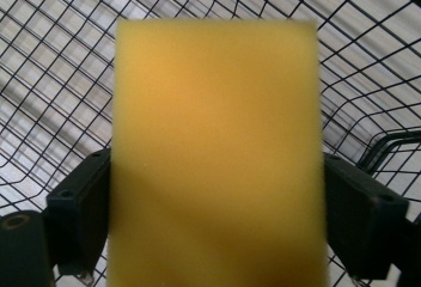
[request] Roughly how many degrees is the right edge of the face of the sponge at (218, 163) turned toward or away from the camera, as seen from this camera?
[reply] away from the camera by 7 degrees
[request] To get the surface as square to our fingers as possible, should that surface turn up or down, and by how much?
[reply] turn it down by 20 degrees
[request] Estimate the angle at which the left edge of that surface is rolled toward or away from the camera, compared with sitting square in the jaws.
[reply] 0 degrees
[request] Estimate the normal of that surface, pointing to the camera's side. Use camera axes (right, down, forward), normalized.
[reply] (0.10, -0.04, -0.99)
